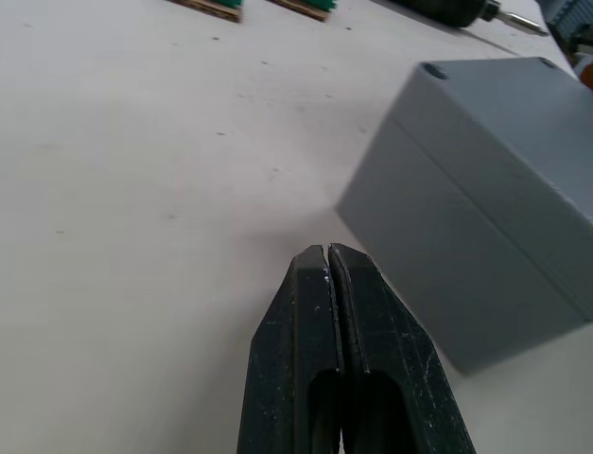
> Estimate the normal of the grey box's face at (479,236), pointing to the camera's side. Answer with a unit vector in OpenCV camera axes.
x=-0.78, y=0.26, z=-0.57
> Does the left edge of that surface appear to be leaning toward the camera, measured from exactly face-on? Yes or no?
No.
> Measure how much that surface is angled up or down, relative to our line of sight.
Down by 18 degrees.
